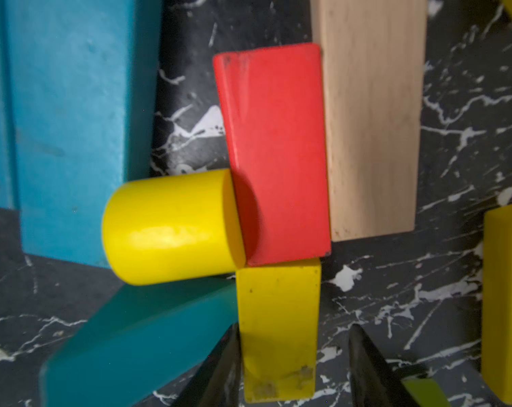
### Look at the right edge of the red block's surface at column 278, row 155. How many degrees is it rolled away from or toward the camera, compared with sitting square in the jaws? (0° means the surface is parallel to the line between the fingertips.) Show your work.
Normal (right, down, forward): (-0.11, 0.30, -0.95)
Line between the fingertips: (0.98, 0.01, -0.18)
Result: 4° away

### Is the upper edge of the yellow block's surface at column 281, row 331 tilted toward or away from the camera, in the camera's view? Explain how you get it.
Normal (right, down, forward): (-0.11, 0.29, -0.95)
Result: toward

